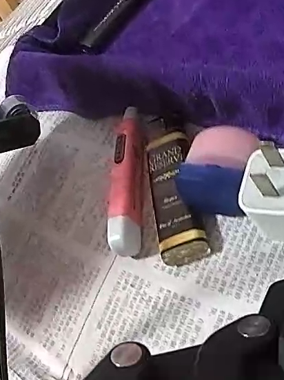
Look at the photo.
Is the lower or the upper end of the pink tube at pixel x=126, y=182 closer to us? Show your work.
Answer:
Ends: upper x=132, y=109; lower x=125, y=256
Axis, lower to upper (right, down, forward): [0.03, -0.83, 0.56]
Result: The lower end
